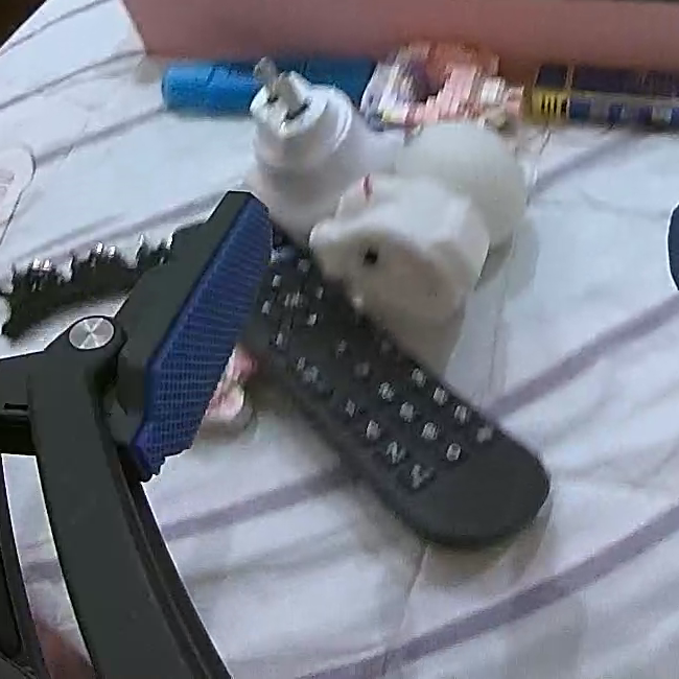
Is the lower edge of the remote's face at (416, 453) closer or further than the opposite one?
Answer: Closer.
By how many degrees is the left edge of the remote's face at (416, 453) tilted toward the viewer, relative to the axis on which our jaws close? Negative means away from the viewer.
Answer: 6
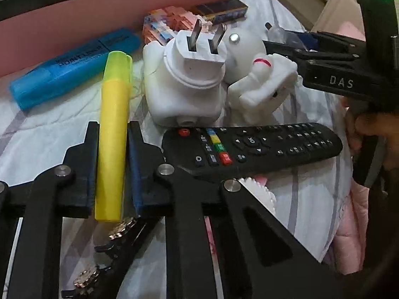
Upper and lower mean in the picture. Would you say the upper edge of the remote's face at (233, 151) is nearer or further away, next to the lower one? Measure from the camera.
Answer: Further away.
